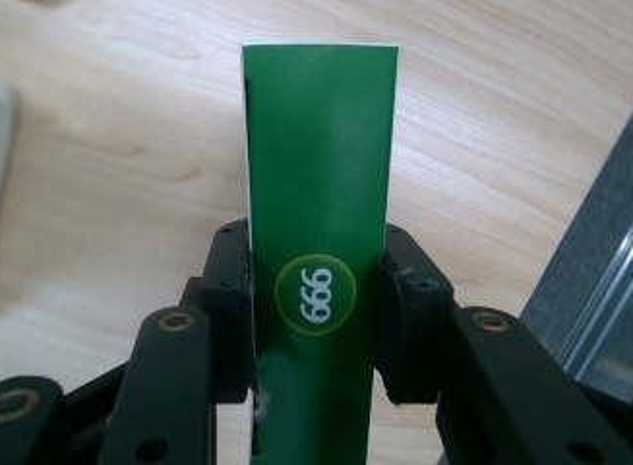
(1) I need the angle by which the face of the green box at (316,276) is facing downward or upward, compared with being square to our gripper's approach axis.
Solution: 4 deg upward.
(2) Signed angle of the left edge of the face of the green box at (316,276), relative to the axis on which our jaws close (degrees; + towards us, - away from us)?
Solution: 0
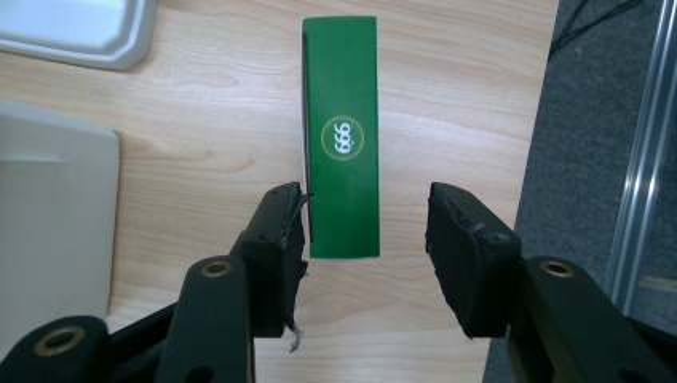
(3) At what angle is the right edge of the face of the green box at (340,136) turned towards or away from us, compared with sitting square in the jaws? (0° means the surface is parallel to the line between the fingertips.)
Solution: 2 deg towards us.
